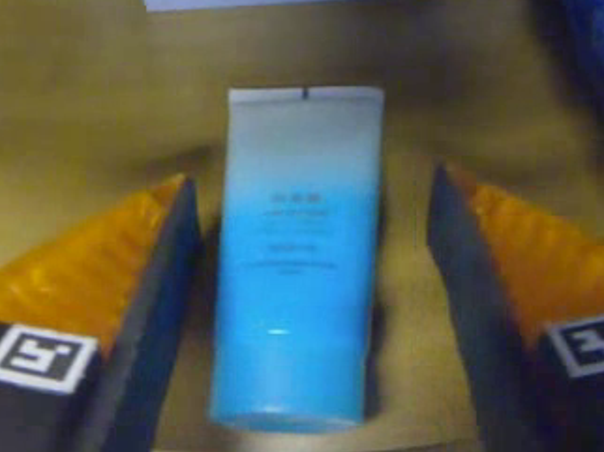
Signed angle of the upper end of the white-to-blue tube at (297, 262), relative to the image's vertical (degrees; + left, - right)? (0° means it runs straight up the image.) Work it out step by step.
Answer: Ends: upper (318, 86); lower (275, 431)
Result: -7
